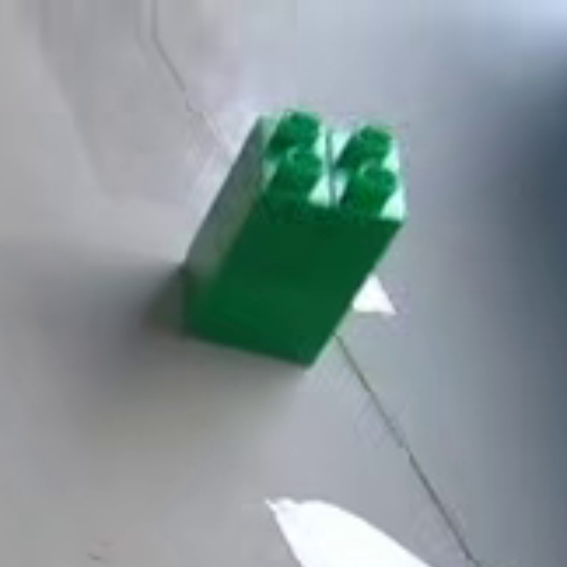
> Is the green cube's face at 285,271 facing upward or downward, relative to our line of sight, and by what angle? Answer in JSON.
{"direction": "down", "degrees": 21}
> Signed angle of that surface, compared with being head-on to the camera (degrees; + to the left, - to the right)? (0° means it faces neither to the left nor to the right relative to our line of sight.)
-8
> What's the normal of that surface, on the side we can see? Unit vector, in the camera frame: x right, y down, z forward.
x=0.14, y=0.36, z=-0.92
